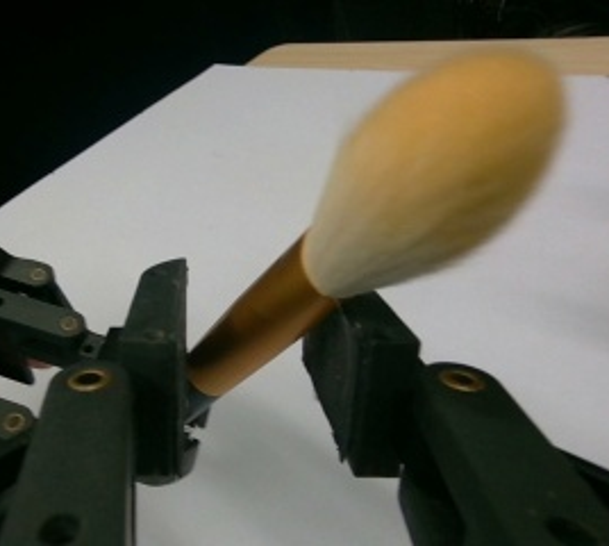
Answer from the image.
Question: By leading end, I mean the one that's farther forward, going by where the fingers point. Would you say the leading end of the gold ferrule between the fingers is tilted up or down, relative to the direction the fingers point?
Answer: down

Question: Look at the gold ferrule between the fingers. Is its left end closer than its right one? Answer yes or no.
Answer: no

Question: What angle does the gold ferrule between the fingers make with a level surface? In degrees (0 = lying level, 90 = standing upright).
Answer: 39°

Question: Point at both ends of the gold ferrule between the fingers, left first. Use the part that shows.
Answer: x=193, y=385 and x=328, y=267

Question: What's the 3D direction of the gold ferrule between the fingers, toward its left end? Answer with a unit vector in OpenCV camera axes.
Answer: (-0.63, 0.58, 0.52)

